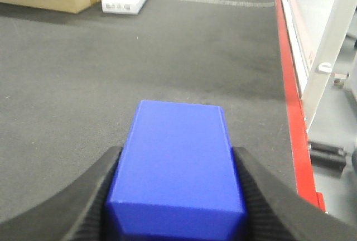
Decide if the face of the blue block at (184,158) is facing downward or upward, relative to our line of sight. Up
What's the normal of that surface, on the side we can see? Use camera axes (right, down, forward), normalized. [0.09, -0.87, -0.48]
